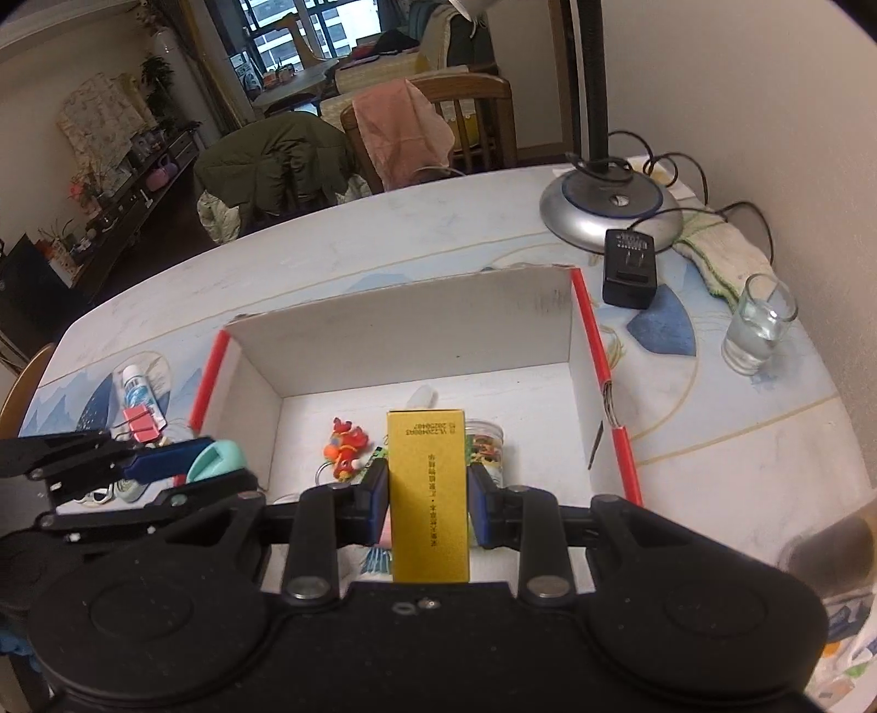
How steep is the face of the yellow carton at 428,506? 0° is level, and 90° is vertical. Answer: 24 deg.
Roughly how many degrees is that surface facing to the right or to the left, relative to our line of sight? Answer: 0 deg.
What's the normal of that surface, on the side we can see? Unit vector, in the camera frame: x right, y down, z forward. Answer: x=0.03, y=-0.29, z=-0.96
